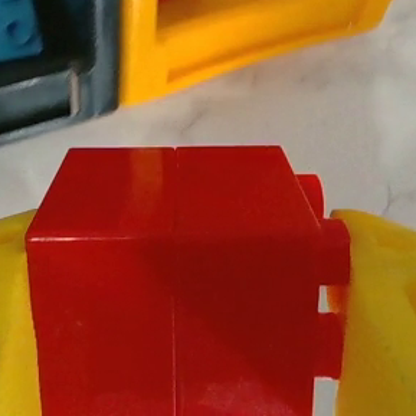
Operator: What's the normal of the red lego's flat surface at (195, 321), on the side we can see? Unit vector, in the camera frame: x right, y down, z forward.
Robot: (0.06, 0.46, -0.89)
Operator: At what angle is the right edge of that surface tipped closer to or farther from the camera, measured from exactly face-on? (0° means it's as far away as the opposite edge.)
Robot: farther from the camera by 3°
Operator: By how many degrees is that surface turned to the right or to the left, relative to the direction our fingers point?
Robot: to the right by 3°
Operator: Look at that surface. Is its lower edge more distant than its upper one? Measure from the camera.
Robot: yes
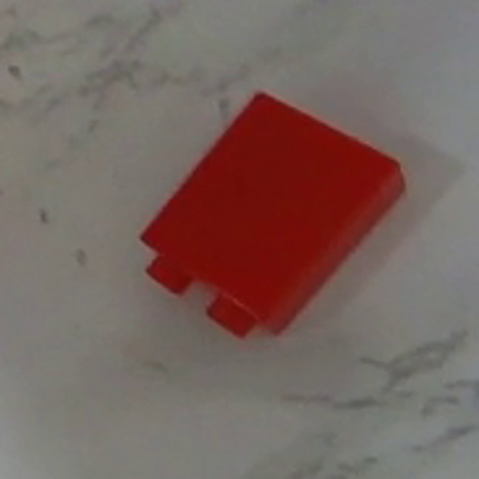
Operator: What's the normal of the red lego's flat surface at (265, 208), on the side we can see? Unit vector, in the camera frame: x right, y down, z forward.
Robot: (-0.19, -0.28, -0.94)
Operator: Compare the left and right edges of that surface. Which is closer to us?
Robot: the right edge
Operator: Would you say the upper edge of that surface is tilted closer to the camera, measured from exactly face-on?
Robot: no
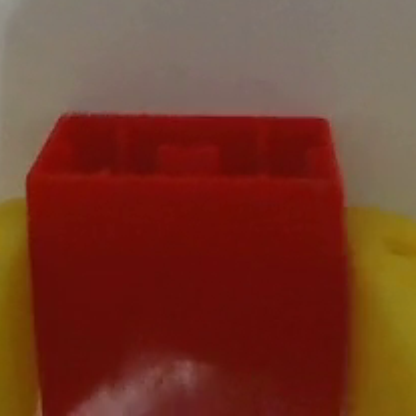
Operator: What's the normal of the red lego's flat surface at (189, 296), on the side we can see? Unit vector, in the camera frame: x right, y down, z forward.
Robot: (-0.04, 0.44, -0.90)
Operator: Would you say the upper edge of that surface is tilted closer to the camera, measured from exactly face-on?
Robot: yes
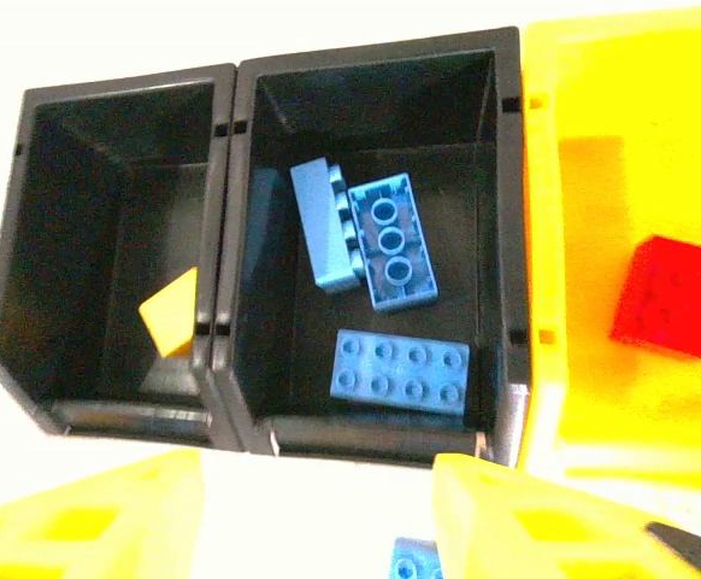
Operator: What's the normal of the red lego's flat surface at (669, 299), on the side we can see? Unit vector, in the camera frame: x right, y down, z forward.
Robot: (-0.19, -0.20, -0.96)
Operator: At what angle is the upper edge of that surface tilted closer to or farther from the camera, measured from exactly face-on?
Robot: farther from the camera by 11°
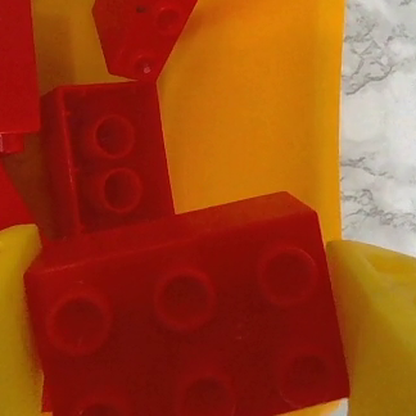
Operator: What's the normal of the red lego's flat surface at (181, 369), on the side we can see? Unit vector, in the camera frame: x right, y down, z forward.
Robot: (0.18, 0.18, -0.97)
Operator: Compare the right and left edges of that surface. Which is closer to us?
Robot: the left edge
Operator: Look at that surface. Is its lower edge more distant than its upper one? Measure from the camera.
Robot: yes
